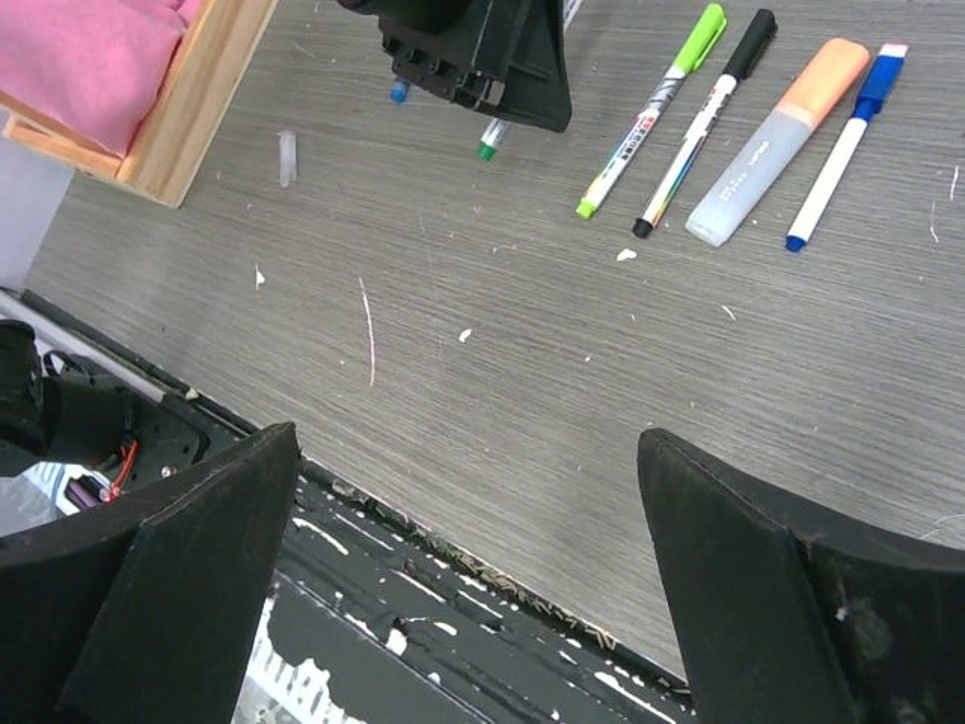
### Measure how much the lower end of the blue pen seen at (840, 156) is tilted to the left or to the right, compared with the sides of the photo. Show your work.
Ends: lower (791, 250); upper (901, 44)
Result: 28° to the left.

